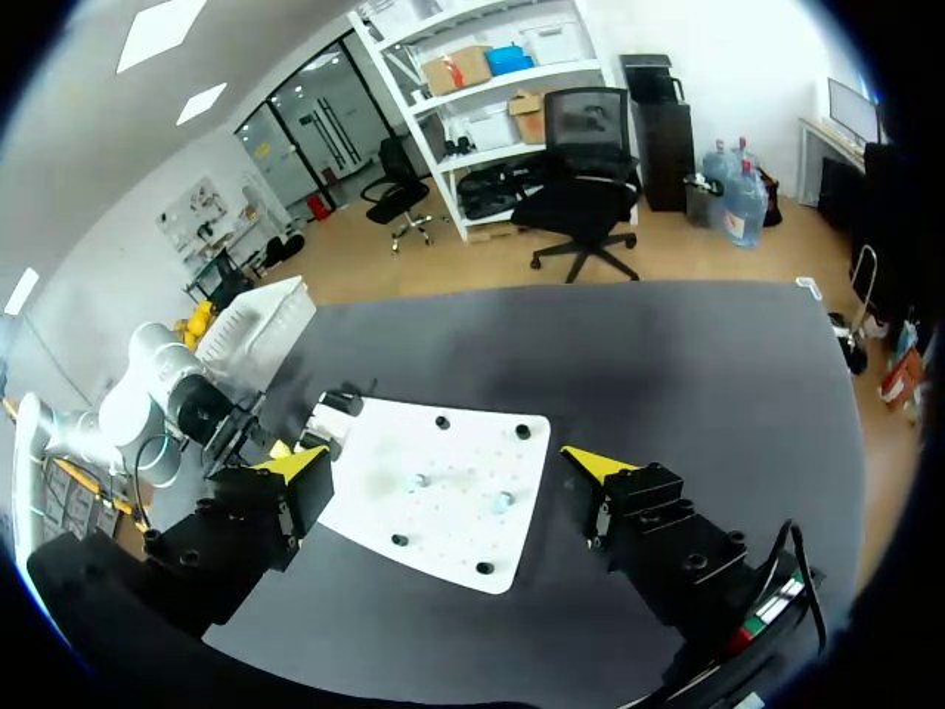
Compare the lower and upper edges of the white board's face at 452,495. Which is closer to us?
The lower edge.
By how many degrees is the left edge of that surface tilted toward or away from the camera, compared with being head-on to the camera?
Away from the camera by 23°.
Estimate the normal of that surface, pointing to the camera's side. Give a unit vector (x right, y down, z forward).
x=-0.33, y=-0.61, z=-0.72
